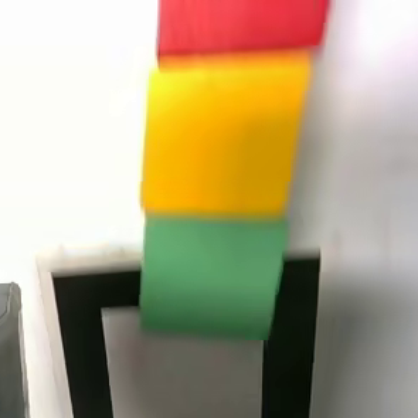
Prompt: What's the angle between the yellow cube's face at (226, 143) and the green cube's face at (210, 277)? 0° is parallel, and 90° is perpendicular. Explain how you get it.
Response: Normal (right, down, forward): (0.02, 0.20, -0.98)
Other normal: (0.05, 0.23, -0.97)
Result: 2°

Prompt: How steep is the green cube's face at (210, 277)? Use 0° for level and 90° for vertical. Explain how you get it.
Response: Normal (right, down, forward): (0.05, 0.23, -0.97)
Up: (0.06, 0.25, -0.97)
Result: 2°

